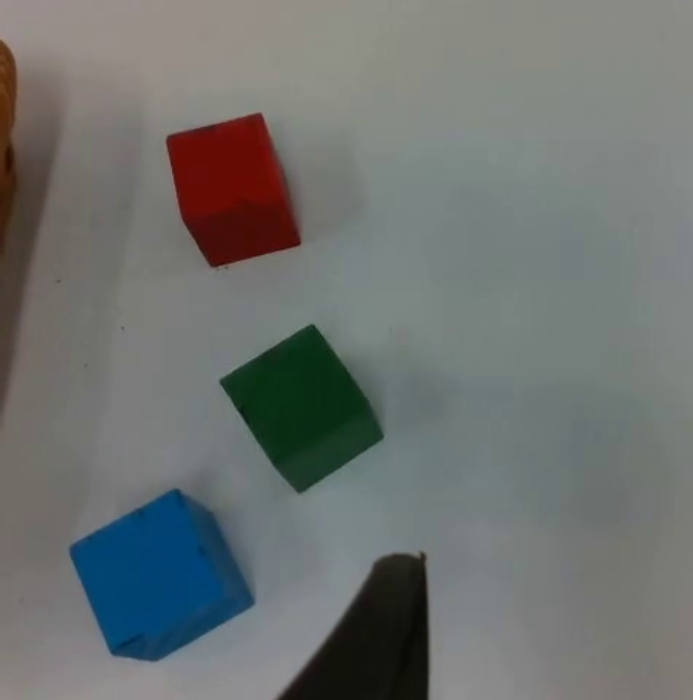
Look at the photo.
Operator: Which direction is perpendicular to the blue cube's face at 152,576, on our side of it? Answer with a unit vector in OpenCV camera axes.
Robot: (-0.15, -0.39, -0.91)
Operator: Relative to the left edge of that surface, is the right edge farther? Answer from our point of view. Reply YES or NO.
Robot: NO
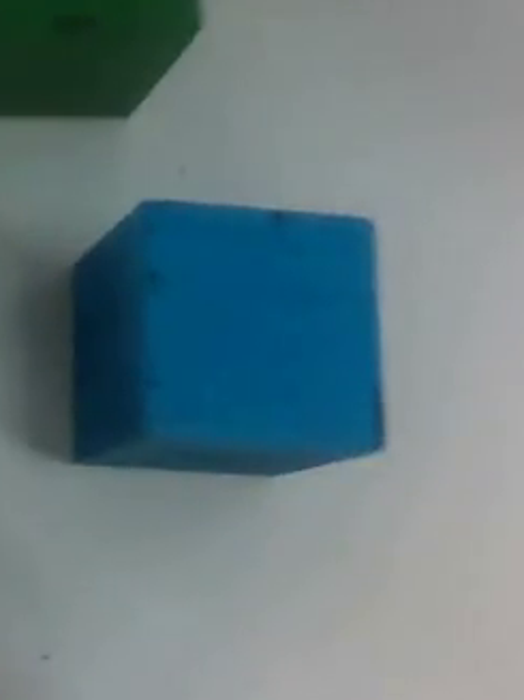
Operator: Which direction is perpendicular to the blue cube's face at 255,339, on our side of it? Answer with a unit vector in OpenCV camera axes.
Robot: (0.39, -0.23, -0.89)
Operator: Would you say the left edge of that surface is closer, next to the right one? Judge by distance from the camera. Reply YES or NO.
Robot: YES
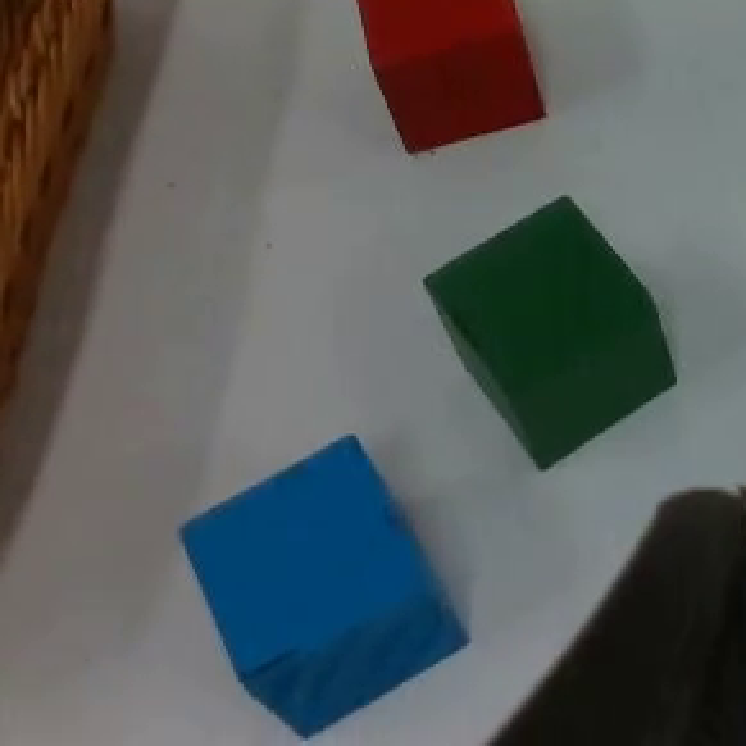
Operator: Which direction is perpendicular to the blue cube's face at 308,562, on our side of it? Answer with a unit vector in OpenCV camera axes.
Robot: (-0.27, -0.49, -0.83)
